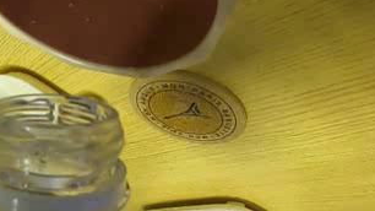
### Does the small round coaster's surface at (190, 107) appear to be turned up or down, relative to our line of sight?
Down

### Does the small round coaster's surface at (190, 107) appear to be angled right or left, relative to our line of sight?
Left

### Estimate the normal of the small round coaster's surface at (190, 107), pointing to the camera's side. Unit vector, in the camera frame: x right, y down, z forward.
x=-0.34, y=0.73, z=-0.59

